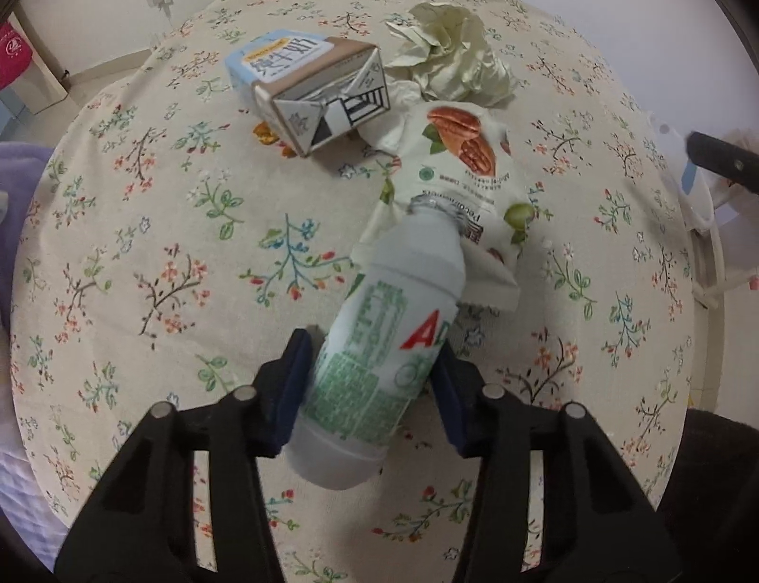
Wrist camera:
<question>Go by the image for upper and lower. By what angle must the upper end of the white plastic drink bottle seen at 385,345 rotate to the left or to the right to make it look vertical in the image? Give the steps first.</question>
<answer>Ends: upper 446,199; lower 316,484
Result: turn it 24 degrees left</answer>
